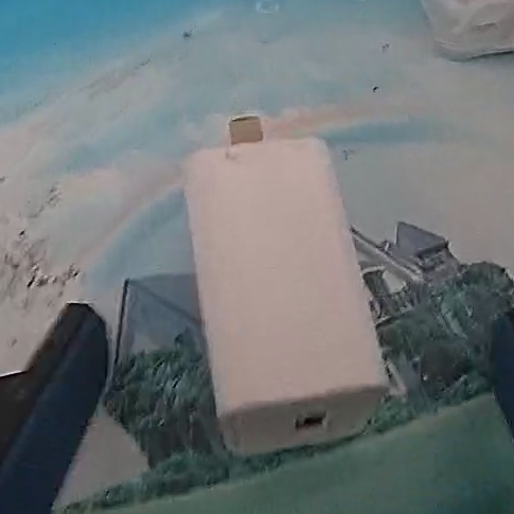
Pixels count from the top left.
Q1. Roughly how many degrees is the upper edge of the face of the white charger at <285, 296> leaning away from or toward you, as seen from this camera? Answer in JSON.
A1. {"direction": "away", "degrees": 27}

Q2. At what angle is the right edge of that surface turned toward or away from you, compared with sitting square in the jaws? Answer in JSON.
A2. {"direction": "toward", "degrees": 2}

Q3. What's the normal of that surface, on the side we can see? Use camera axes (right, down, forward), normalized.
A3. (-0.06, -0.51, -0.86)

